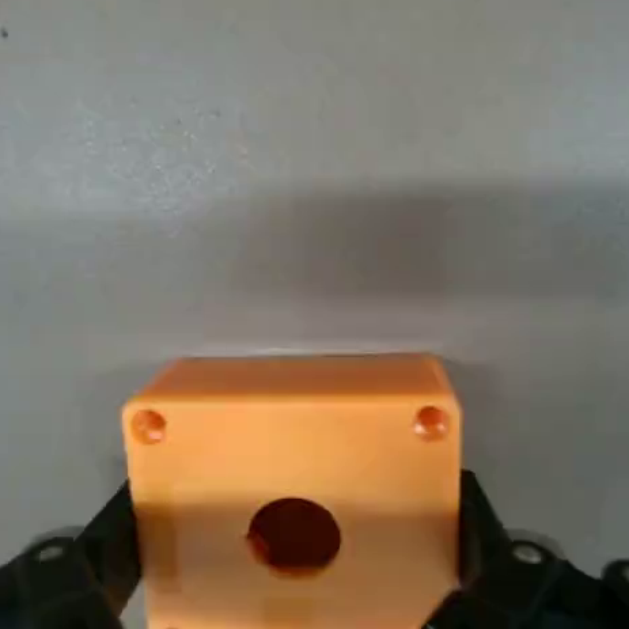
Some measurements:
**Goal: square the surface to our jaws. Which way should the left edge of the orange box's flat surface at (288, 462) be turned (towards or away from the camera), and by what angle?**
turn it towards the camera by 1 deg

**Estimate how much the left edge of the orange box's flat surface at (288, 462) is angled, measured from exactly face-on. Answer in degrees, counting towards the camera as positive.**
-7

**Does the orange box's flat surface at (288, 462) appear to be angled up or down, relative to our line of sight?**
down

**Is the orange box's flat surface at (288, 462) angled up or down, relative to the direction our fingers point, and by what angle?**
down by 2 deg

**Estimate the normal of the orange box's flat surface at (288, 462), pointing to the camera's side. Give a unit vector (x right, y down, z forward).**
(-0.07, 0.17, -0.98)

